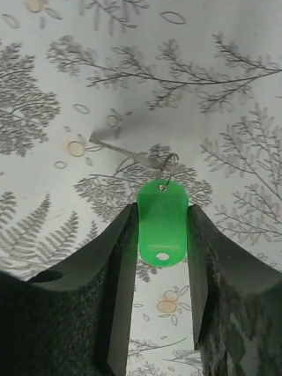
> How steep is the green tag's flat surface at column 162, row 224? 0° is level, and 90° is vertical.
8 deg
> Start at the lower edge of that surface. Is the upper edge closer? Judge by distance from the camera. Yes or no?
yes
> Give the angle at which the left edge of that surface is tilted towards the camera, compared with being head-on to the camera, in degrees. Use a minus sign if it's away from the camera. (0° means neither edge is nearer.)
4
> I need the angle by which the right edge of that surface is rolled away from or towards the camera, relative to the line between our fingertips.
4 deg away
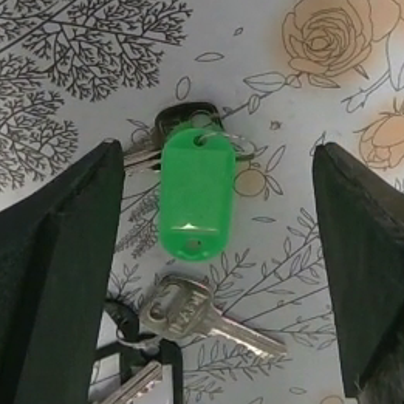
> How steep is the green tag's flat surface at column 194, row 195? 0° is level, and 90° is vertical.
7 deg
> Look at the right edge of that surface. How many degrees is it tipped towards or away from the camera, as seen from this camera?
2 deg towards
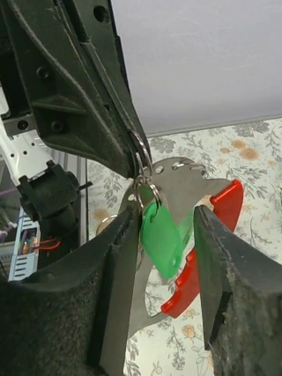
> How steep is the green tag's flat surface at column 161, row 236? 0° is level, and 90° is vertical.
70 deg
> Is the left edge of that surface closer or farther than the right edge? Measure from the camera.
closer
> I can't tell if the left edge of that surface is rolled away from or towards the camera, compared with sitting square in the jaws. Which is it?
towards
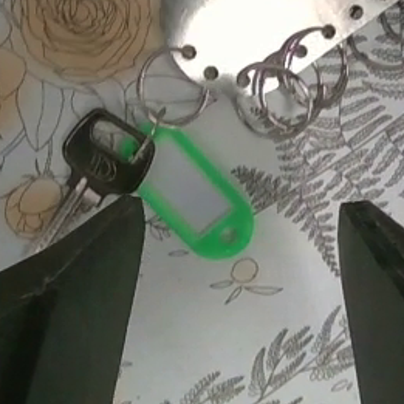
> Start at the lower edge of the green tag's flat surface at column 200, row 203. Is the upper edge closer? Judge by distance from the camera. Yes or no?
yes
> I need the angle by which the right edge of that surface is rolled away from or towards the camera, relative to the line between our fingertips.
8 deg away
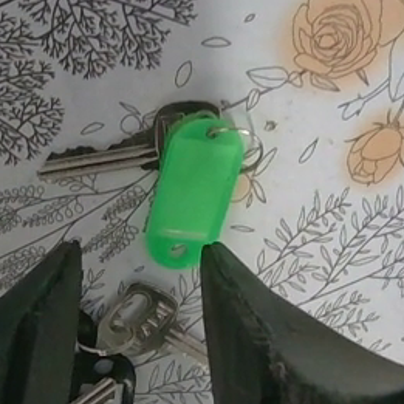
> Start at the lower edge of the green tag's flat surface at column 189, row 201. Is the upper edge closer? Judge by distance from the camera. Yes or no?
yes
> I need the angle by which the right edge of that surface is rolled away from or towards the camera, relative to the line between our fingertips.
6 deg away
